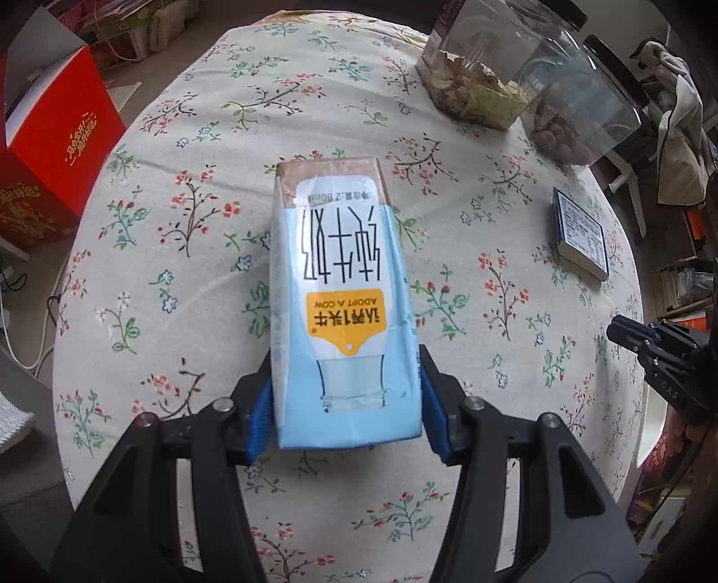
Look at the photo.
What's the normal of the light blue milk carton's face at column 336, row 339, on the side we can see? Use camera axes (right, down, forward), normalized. [0.10, -0.24, -0.96]
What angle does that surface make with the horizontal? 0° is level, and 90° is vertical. 7°
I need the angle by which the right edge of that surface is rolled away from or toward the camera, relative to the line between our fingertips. away by 3°
